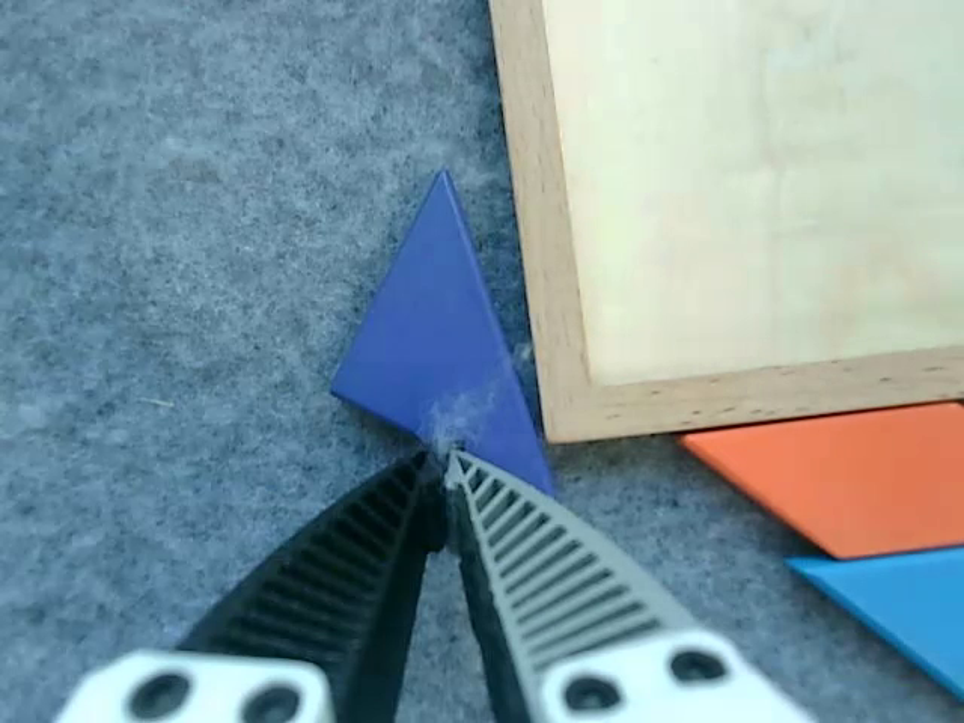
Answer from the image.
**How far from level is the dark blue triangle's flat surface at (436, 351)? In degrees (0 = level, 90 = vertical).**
2 degrees

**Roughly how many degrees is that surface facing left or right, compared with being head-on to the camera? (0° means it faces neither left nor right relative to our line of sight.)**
7 degrees left

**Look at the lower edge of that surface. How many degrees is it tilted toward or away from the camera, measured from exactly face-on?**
6 degrees toward

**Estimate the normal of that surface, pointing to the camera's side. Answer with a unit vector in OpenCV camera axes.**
(-0.05, -0.08, -1.00)

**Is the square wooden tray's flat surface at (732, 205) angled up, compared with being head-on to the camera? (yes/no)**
Yes

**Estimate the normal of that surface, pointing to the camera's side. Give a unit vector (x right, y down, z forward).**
(-0.04, -0.10, -0.99)

